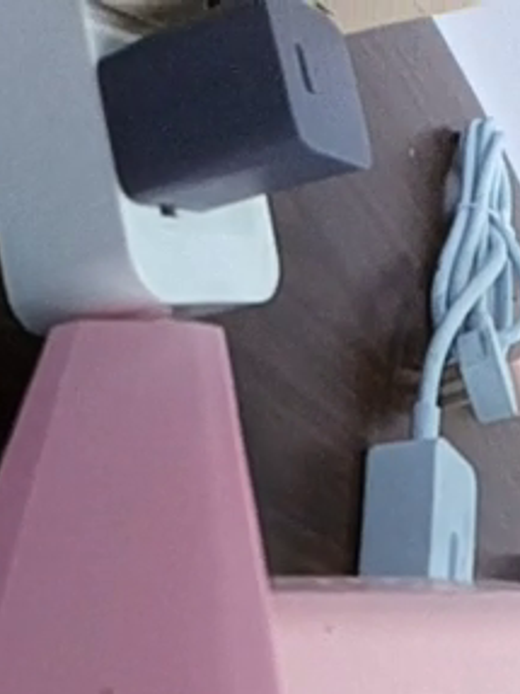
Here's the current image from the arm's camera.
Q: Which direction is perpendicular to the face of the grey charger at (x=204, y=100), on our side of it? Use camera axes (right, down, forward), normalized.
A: x=-0.46, y=0.08, z=-0.88
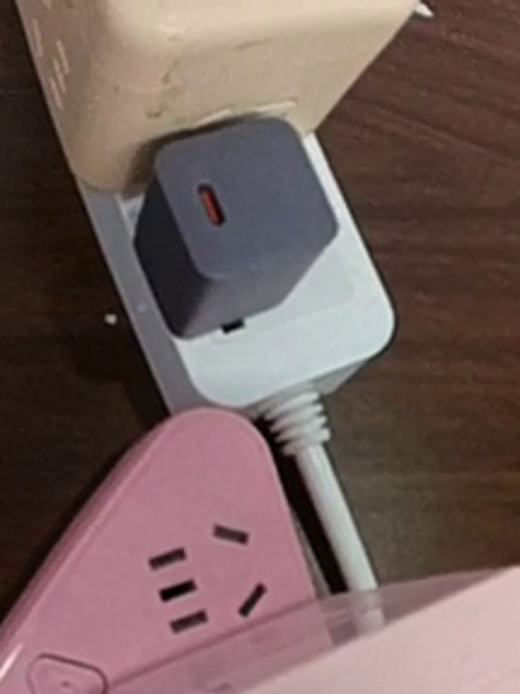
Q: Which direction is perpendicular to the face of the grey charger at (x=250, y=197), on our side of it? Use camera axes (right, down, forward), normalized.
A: x=0.23, y=-0.26, z=-0.94
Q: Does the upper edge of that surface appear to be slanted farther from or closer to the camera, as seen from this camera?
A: Farther
